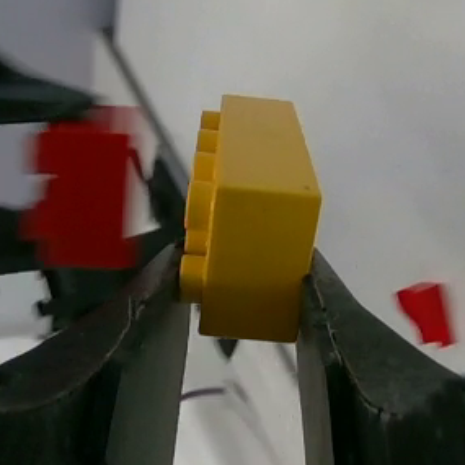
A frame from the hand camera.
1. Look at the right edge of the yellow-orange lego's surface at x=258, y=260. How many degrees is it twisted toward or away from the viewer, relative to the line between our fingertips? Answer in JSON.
{"direction": "away", "degrees": 1}
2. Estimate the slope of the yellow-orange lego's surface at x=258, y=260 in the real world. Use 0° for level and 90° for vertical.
60°
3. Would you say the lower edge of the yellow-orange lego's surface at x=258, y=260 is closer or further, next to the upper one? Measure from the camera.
further
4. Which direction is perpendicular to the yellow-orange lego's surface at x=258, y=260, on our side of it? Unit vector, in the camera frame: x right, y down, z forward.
x=-0.05, y=0.42, z=-0.91
